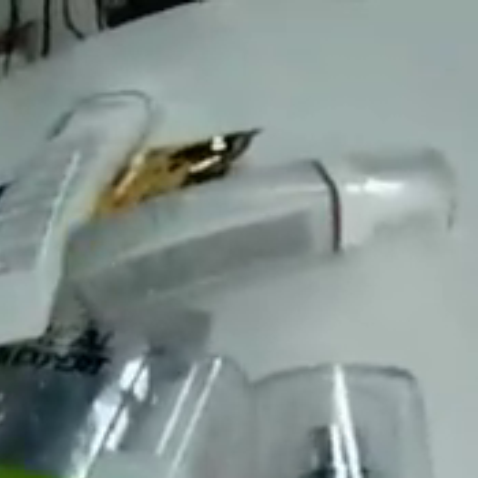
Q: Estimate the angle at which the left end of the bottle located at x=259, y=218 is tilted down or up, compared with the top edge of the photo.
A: down by 14 degrees
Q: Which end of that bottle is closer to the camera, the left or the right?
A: left
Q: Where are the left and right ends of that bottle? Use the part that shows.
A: x=72, y=282 and x=454, y=187
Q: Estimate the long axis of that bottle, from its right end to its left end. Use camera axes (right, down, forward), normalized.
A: x=-0.96, y=0.26, z=-0.10
